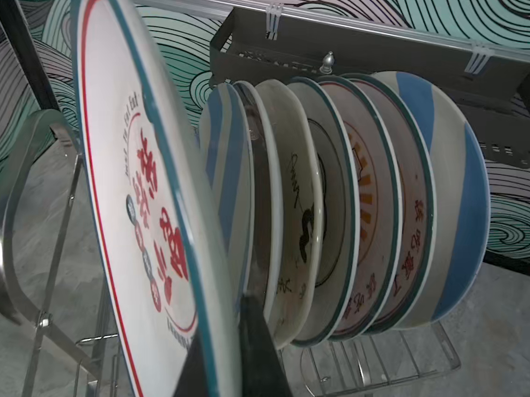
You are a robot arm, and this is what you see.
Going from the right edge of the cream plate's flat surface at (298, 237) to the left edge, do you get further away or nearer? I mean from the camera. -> further away
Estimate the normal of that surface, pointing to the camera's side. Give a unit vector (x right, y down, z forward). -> (-0.71, 0.03, -0.70)
